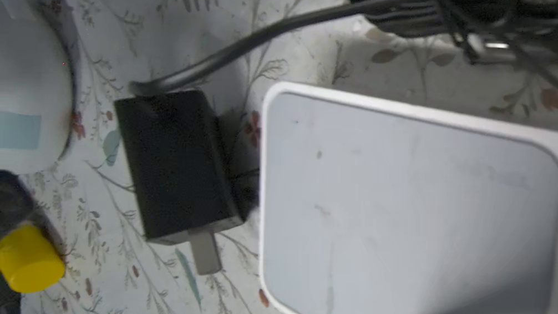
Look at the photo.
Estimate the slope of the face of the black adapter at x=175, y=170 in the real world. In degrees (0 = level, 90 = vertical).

50°.

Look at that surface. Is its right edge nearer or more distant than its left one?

Nearer.

